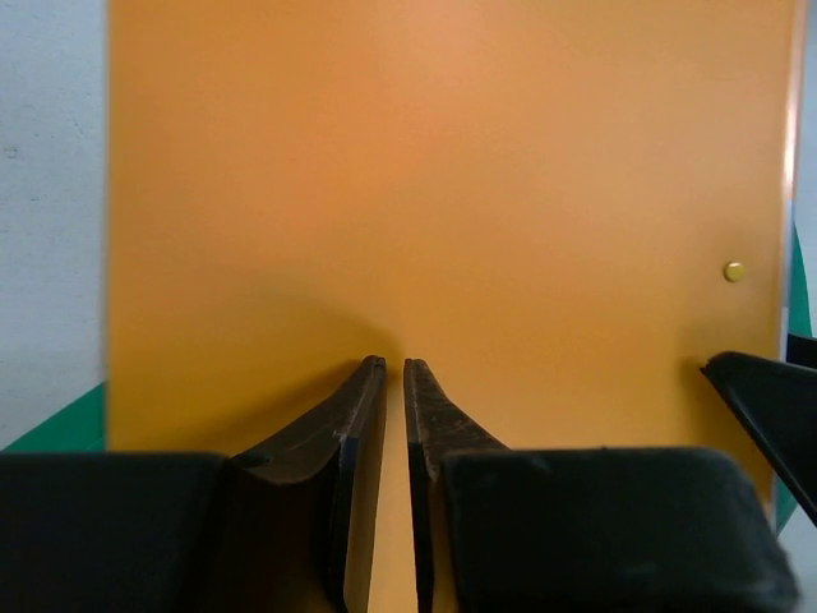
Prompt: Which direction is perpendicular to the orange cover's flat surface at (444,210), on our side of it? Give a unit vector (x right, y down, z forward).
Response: (0.36, 0.06, -0.93)

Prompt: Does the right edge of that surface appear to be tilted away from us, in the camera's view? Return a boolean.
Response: true

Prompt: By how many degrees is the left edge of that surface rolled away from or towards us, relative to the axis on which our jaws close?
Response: towards by 22°

